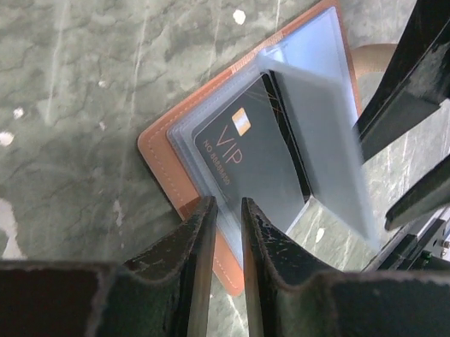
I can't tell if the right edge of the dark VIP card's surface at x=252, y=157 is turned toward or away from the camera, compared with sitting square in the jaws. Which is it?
away
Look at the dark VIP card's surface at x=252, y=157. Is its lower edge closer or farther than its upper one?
farther
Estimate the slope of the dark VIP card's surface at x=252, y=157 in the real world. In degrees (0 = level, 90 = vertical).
3 degrees
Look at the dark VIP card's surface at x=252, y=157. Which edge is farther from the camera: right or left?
right
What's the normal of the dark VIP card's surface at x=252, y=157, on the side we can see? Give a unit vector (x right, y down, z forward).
[0.64, 0.13, -0.76]
